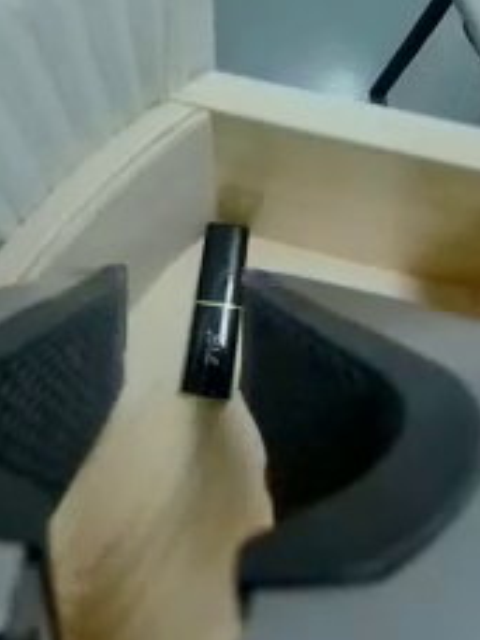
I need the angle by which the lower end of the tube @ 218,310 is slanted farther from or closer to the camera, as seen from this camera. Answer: closer by 5°
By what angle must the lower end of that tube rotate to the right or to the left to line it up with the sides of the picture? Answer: turn it right by 7°
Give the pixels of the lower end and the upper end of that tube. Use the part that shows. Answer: 207,400 and 227,224
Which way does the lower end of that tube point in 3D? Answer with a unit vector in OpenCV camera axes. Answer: (-0.10, 0.99, -0.06)
